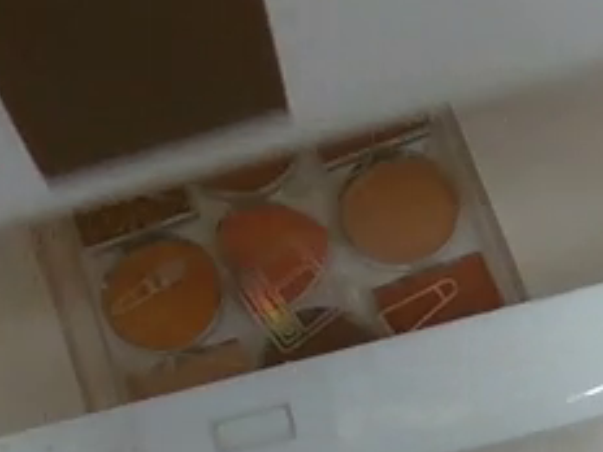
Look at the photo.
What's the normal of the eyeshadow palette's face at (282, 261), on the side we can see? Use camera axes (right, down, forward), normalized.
[-0.02, -0.35, -0.94]
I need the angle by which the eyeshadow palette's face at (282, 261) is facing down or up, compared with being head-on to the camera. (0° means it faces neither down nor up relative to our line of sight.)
Up by 19°
